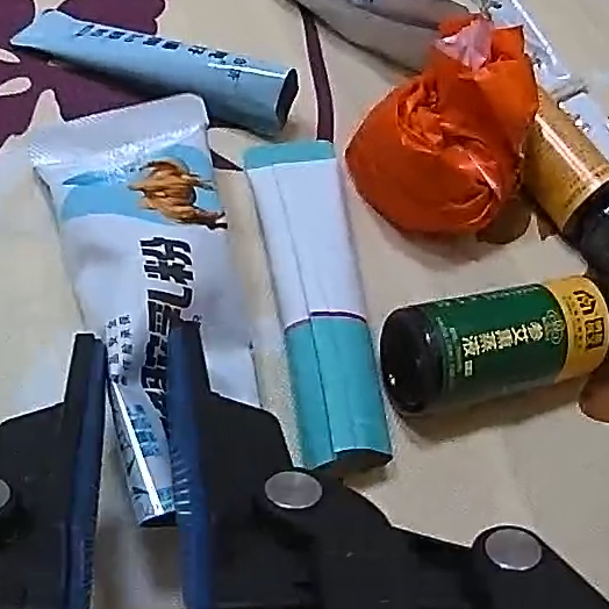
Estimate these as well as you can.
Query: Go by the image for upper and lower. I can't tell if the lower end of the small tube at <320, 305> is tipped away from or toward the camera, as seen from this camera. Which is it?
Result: Toward
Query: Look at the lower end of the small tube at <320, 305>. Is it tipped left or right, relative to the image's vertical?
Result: Right
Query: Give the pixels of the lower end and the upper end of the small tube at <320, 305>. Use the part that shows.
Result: <349, 471> and <285, 139>
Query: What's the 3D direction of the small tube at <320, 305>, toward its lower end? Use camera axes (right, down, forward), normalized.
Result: x=0.15, y=0.80, z=-0.58
